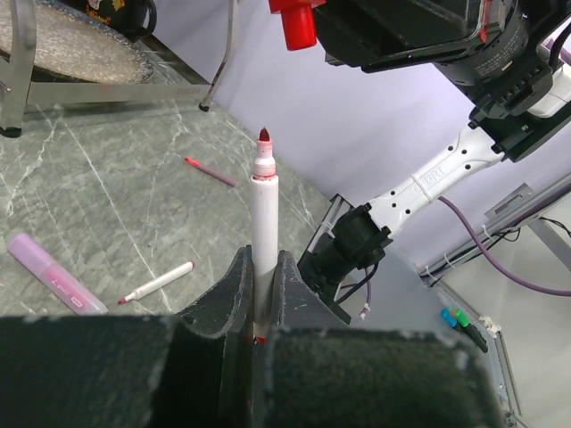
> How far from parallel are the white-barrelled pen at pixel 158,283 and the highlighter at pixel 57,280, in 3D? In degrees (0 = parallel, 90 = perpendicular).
79°
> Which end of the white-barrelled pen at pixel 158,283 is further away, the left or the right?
The right end
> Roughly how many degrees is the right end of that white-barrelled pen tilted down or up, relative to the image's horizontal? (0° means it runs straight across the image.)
Up by 28°
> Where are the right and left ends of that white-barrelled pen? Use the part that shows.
194,264 and 119,303
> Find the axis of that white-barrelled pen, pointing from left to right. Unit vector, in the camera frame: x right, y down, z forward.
(0.49, -0.25, 0.84)
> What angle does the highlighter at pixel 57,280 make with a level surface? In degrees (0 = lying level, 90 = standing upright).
1°
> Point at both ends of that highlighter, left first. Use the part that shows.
12,238 and 99,319
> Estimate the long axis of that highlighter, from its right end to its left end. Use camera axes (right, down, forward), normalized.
(-0.73, -0.68, -0.01)
